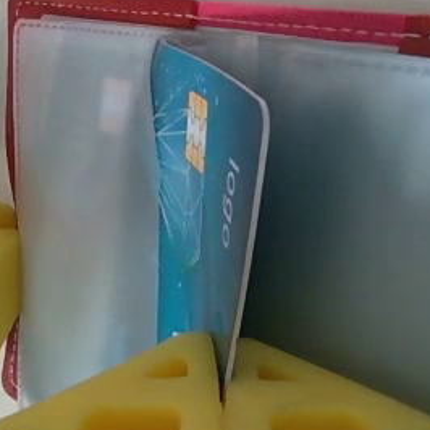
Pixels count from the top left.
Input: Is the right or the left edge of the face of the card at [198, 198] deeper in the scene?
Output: left
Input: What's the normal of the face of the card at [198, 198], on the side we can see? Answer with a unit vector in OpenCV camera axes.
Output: [-0.91, 0.07, -0.40]
